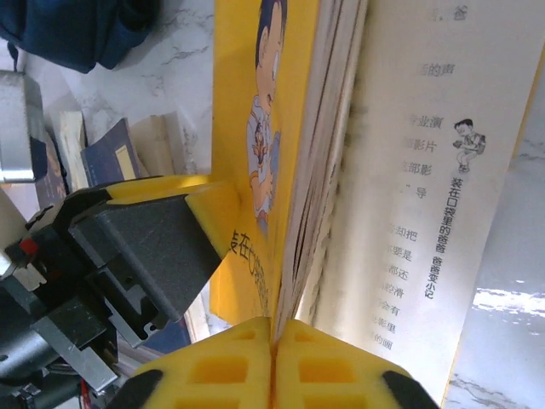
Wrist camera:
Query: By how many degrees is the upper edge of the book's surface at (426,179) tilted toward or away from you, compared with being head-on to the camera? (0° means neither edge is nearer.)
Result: 6 deg toward me
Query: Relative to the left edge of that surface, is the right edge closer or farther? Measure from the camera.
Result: closer
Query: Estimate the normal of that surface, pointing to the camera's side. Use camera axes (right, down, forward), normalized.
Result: x=-0.64, y=0.17, z=-0.75
